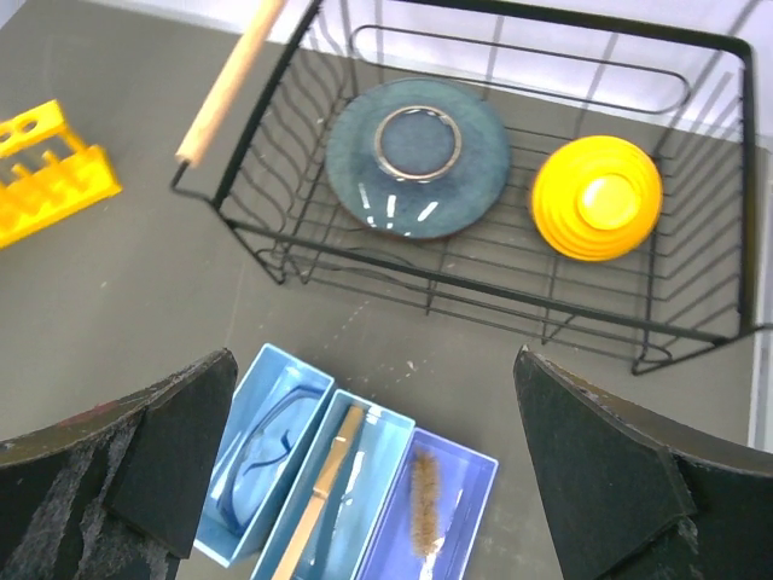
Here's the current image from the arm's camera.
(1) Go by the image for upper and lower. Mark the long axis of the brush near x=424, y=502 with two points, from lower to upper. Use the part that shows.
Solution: x=424, y=557 and x=424, y=451
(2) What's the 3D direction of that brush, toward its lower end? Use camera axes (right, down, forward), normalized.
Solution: (-0.05, 0.76, -0.65)
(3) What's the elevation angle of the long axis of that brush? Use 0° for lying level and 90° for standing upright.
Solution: 18°
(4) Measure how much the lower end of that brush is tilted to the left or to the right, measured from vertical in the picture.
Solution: 0°
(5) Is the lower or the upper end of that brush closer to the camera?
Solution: the lower end
